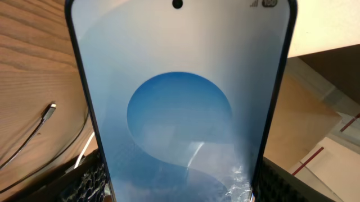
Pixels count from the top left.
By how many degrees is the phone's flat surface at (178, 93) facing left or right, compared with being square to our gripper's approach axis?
Left by 2°.
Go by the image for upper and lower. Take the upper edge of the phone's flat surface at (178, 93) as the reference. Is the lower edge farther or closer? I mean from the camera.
Farther.
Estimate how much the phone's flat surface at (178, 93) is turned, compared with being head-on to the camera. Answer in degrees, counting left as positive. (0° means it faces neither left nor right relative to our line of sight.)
3
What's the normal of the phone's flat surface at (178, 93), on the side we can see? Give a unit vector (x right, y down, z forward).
(-0.04, 0.38, -0.92)
